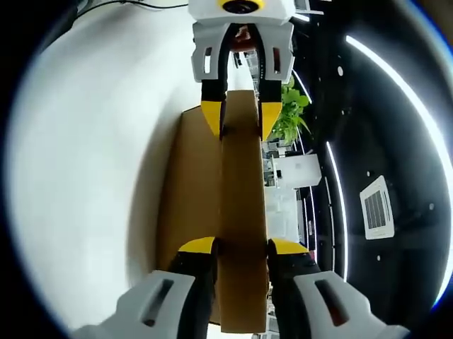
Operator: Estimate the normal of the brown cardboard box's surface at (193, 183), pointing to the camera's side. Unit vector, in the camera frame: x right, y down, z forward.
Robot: x=-0.43, y=-0.44, z=-0.79
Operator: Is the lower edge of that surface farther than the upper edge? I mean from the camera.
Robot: No.
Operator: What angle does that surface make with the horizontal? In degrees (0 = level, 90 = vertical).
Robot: 88°.
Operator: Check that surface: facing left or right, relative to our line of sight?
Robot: Left.
